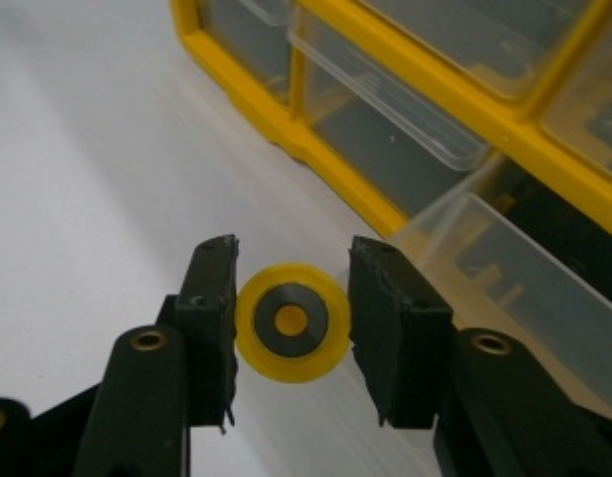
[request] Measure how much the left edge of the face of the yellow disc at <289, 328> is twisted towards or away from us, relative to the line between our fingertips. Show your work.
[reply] Normal (right, down, forward): x=0.11, y=-0.14, z=-0.98
Line between the fingertips: x=0.99, y=0.01, z=0.14
Result: away by 1 deg
